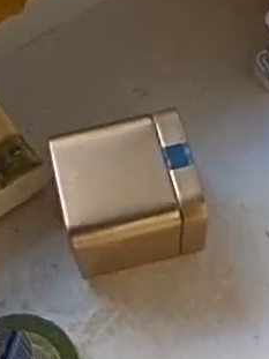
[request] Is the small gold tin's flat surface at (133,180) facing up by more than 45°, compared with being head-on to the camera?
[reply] no
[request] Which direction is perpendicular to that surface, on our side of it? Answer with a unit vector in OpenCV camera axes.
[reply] x=-0.05, y=-0.41, z=-0.91
